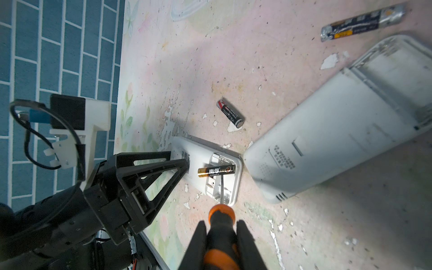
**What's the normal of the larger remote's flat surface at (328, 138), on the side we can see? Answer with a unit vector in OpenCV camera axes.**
[-0.68, -0.06, -0.73]

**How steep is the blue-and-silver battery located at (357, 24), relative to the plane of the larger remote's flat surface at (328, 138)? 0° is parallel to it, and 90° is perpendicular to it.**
3°.

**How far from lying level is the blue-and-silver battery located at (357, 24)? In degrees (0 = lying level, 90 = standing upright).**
3°.

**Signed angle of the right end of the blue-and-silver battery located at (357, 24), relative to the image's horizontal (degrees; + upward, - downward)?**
15

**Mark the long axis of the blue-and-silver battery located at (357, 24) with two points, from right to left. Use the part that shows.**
(405, 11) and (320, 34)

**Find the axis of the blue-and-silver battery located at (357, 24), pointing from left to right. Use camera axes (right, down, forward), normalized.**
[0.76, 0.08, -0.65]

